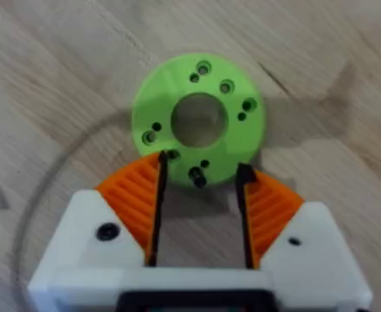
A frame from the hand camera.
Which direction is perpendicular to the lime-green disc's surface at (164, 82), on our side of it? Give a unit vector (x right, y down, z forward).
x=0.04, y=0.10, z=-0.99
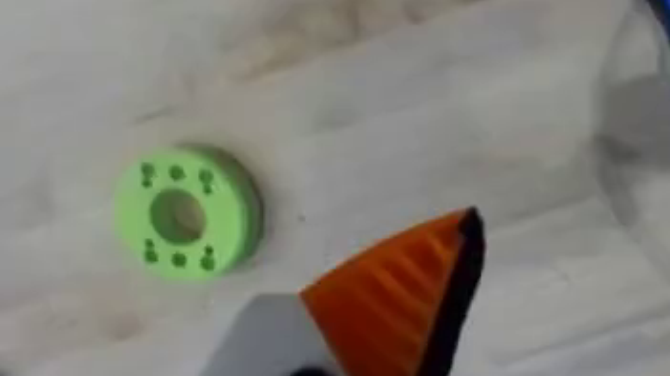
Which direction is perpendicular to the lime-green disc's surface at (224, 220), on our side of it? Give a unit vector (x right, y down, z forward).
x=-0.45, y=0.17, z=-0.88
